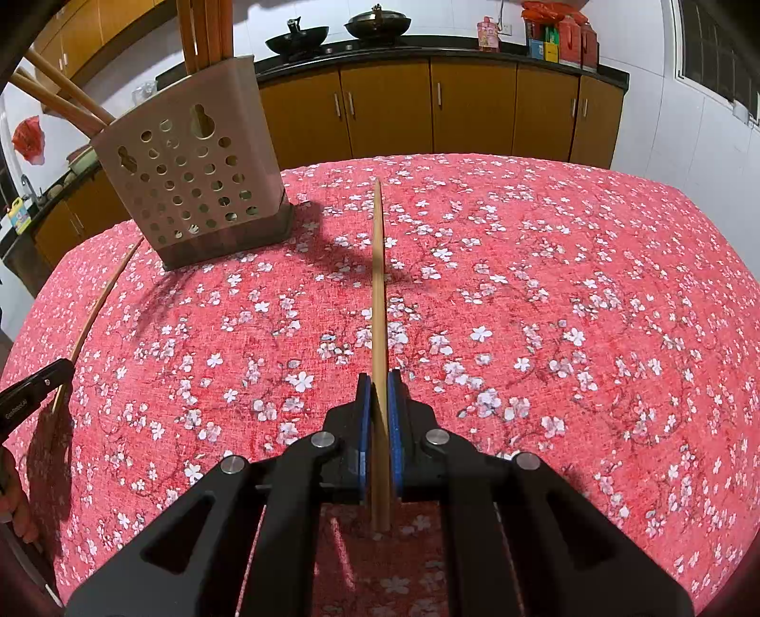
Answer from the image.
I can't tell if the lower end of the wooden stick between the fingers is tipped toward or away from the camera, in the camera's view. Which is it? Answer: toward the camera
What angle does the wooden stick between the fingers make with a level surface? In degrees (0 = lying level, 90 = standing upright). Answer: 1 degree
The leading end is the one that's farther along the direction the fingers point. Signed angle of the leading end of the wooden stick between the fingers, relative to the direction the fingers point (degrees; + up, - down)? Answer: 36
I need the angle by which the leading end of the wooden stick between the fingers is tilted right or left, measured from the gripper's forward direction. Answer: 1 degree left
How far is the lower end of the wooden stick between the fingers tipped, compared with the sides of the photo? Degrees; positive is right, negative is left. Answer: 1
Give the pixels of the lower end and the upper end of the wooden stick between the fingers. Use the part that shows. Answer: (382, 531) and (377, 179)
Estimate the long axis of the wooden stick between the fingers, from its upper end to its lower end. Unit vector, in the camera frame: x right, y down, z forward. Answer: x=0.01, y=0.77, z=-0.63
